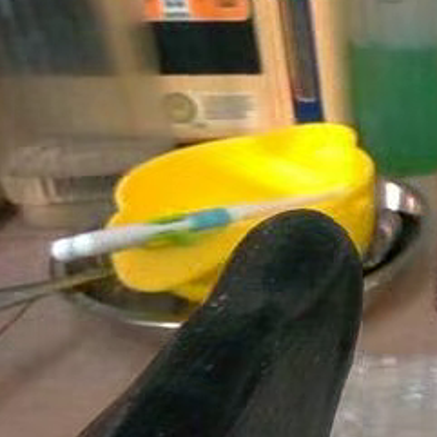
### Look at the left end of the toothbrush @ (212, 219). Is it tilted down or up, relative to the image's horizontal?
down

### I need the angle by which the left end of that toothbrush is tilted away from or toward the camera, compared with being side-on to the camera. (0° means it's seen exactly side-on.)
toward by 40°

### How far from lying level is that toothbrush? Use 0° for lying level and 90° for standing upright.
14°

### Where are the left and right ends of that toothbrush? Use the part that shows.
(51, 254) and (351, 190)

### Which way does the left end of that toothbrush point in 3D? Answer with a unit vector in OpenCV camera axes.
[-0.75, 0.18, -0.63]

